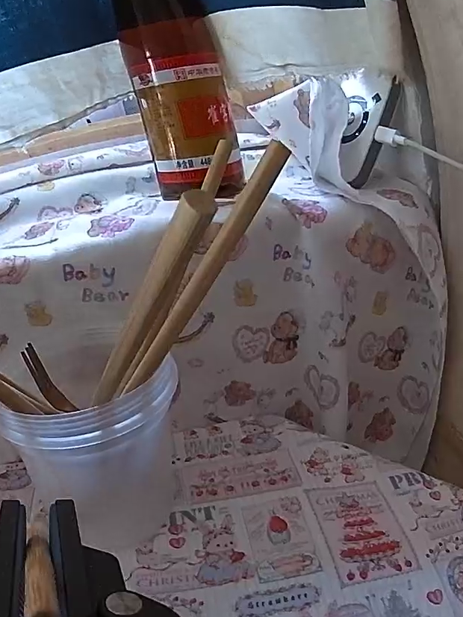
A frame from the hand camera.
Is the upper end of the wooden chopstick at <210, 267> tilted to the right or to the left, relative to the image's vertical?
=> to the right
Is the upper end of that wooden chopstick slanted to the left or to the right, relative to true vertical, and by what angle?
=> 36 degrees to the right
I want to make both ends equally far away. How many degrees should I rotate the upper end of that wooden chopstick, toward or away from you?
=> turn it 24 degrees away from me
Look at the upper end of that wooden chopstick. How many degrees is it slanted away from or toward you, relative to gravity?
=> 10 degrees toward me
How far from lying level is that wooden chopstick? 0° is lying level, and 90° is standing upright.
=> 53 degrees
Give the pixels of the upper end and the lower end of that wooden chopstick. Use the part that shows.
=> <282, 143> and <133, 389>
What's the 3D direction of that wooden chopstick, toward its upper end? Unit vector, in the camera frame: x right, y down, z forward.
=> x=0.53, y=-0.74, z=-0.41
